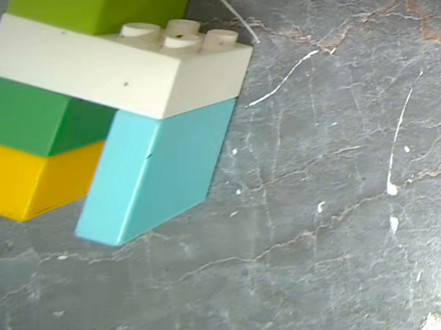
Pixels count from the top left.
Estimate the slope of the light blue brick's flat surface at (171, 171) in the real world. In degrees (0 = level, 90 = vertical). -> 86 degrees
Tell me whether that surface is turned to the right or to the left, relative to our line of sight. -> To the right
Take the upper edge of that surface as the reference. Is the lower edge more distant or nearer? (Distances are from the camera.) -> More distant
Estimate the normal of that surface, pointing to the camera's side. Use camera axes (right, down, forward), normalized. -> [0.73, 0.37, -0.57]
